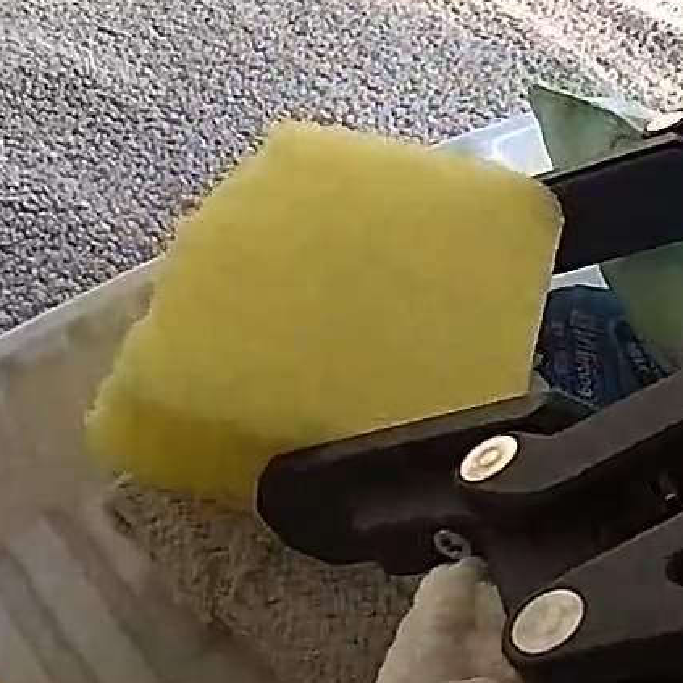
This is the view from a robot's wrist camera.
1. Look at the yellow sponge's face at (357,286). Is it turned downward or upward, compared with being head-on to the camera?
up
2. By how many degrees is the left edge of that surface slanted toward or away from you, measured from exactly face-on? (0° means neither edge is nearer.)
5° toward
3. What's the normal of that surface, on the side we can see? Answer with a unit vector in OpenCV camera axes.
x=0.04, y=-0.65, z=-0.76
